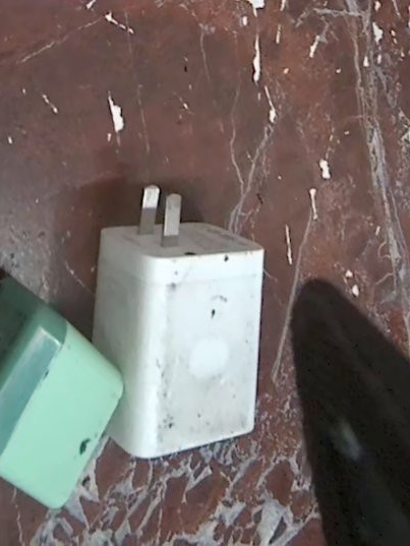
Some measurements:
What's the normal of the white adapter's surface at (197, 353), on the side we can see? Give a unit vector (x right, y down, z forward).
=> x=0.67, y=0.28, z=-0.69
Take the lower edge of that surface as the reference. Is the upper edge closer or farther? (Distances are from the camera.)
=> closer
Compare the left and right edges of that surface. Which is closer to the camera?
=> the left edge
